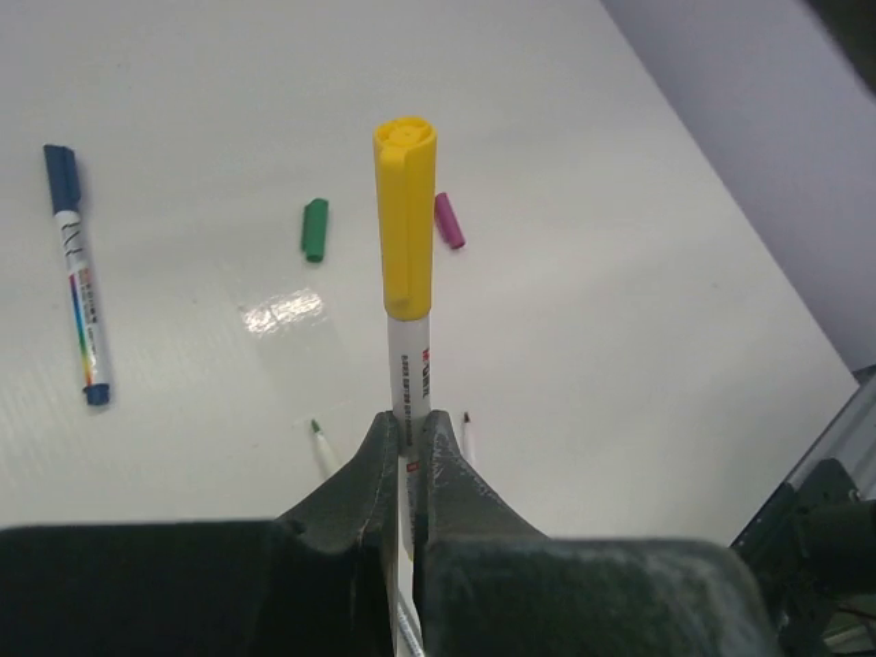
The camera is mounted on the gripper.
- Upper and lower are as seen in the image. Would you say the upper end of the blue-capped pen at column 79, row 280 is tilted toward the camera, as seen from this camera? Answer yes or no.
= no
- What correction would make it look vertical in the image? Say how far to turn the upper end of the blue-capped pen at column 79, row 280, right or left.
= turn it 10° right
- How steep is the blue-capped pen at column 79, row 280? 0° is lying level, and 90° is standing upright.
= 0°
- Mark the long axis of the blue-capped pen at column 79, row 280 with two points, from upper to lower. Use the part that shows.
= column 55, row 145 and column 101, row 404
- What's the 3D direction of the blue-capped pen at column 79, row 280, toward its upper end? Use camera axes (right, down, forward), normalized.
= [-0.33, -0.91, 0.26]
